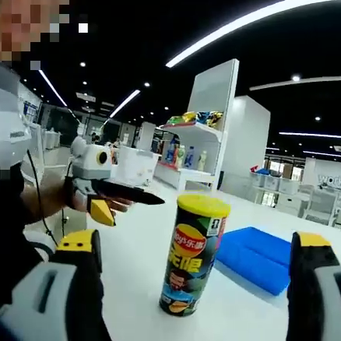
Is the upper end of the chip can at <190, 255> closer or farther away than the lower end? Closer.
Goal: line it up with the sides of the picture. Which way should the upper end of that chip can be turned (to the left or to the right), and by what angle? Turn it 17° to the left.
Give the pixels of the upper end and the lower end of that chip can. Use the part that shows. <207, 194> and <172, 314>
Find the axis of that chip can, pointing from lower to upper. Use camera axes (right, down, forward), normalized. [0.22, -0.97, -0.11]
